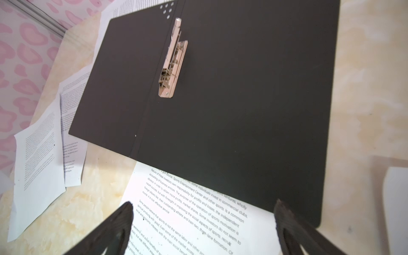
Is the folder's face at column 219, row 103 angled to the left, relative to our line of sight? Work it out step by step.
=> Normal (right, down, forward): (-0.41, -0.27, -0.87)
Result: Yes
